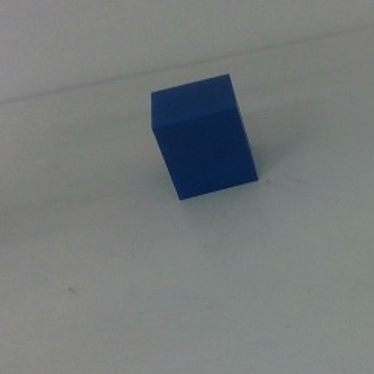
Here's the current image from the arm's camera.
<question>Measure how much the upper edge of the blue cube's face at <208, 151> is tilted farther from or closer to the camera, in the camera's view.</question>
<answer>Closer by 27 deg.</answer>
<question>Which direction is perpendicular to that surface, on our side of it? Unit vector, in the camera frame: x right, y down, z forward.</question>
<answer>x=0.04, y=0.50, z=-0.86</answer>
